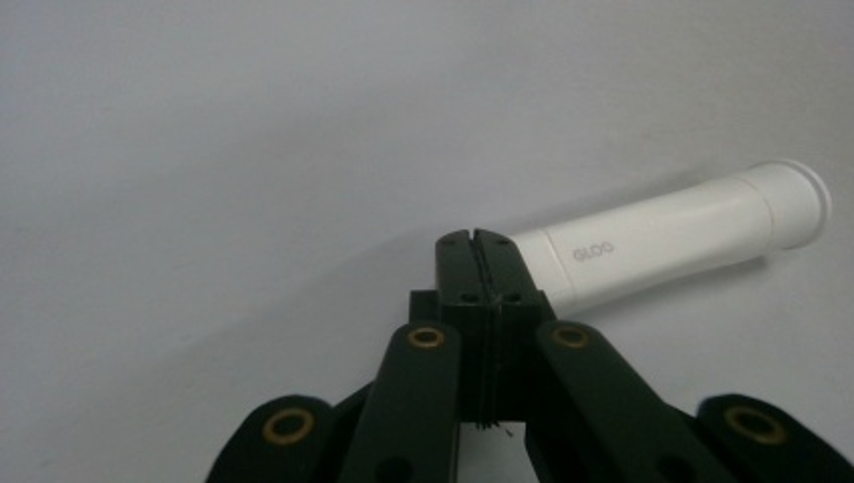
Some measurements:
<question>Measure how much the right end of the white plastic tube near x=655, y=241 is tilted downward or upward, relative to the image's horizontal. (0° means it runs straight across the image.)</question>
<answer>17 deg upward</answer>
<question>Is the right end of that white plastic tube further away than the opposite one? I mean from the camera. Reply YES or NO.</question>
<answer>YES</answer>
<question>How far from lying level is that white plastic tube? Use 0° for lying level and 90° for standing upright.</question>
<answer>7 deg</answer>
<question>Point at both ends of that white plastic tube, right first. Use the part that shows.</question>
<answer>x=825, y=188 and x=526, y=282</answer>
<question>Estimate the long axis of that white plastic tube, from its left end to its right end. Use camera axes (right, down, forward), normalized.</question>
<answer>x=0.95, y=-0.27, z=0.13</answer>
